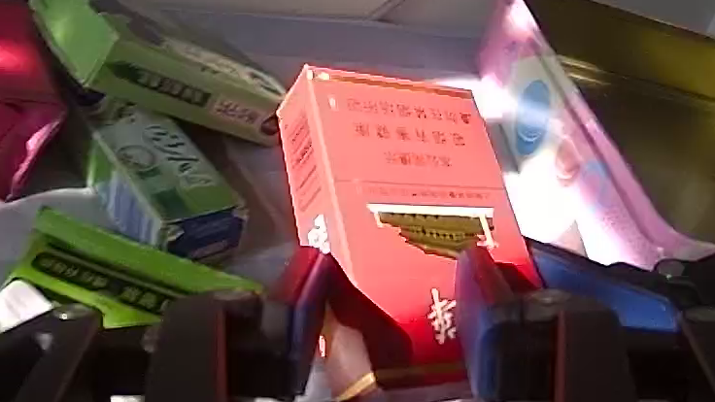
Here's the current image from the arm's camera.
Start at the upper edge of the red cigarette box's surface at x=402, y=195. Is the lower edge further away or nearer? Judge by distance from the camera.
nearer
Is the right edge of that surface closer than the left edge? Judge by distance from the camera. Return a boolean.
false
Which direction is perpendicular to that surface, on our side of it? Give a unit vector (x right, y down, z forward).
x=0.37, y=-0.56, z=-0.75
